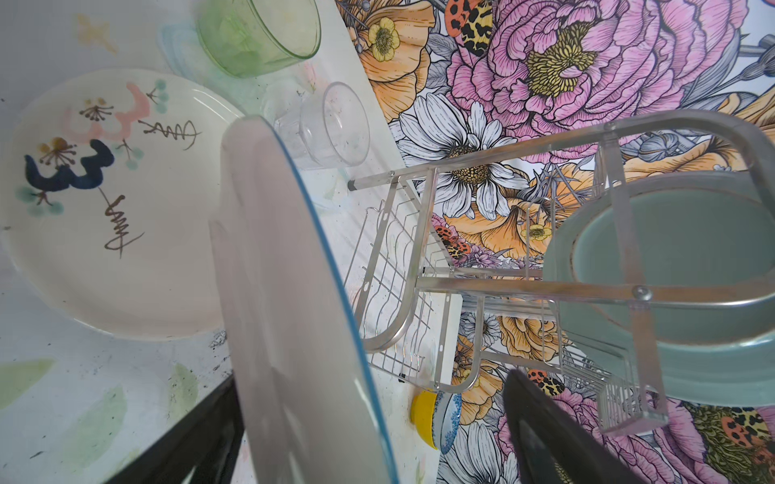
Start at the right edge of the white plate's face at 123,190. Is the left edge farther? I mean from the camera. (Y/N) N
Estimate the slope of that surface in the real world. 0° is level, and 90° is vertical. 7 degrees
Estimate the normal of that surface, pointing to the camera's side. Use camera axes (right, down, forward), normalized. [0.91, 0.05, -0.41]
